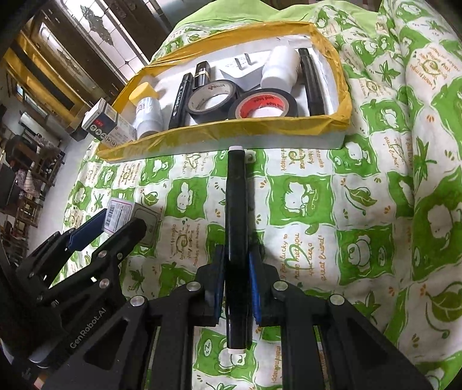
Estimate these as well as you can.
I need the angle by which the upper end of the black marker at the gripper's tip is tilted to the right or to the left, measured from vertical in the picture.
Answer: to the left by 1 deg
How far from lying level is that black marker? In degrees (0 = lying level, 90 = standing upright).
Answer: 0 deg
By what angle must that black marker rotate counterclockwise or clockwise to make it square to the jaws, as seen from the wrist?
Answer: turn it clockwise by 1 deg
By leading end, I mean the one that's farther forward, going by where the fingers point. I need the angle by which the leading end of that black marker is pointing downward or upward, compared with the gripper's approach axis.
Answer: upward by 55 deg
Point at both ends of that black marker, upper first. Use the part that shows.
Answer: (236, 146) and (238, 352)
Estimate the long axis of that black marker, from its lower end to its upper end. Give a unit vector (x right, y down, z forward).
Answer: (0.00, -0.93, 0.38)
